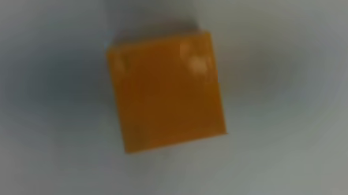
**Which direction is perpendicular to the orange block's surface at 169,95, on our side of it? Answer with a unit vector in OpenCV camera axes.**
x=-0.01, y=0.16, z=-0.99

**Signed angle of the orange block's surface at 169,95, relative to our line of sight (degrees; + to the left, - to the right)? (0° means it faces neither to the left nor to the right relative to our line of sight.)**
1

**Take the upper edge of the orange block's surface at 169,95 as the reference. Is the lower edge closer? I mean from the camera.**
no

